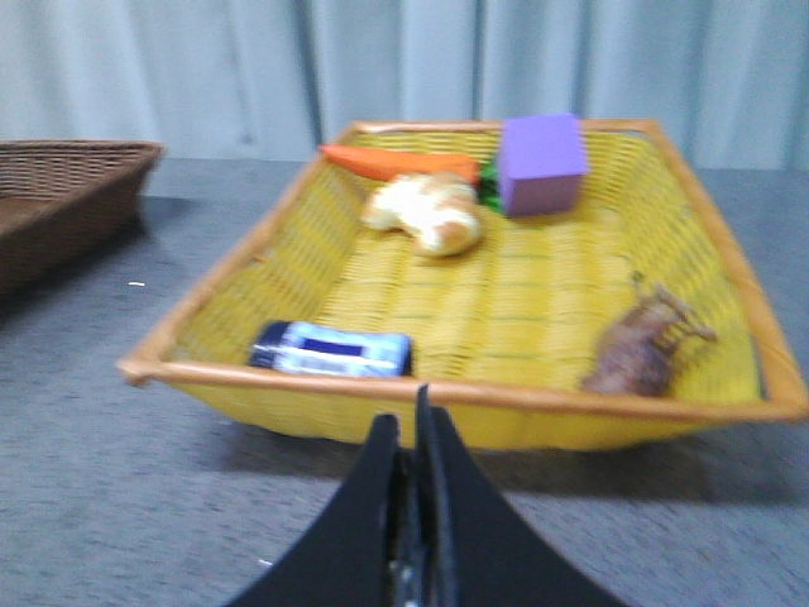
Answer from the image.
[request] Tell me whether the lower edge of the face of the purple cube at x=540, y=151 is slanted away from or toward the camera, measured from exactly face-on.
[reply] Toward.
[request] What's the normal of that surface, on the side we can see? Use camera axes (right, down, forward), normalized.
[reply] (-0.07, -0.34, -0.94)
